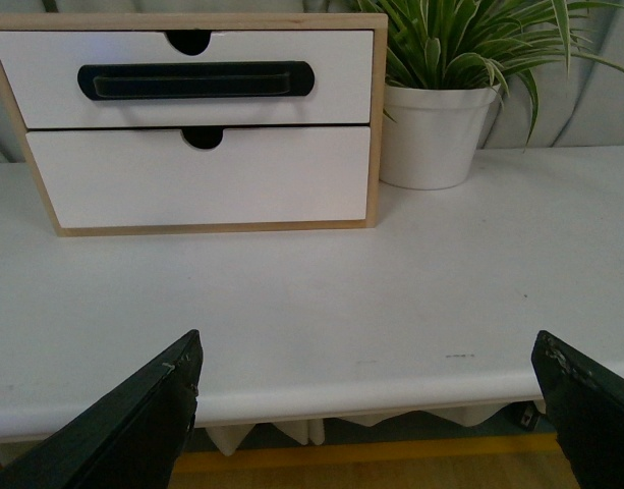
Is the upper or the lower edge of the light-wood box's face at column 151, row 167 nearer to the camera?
the upper edge
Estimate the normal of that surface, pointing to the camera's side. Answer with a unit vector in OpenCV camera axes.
[0.04, 0.52, -0.86]
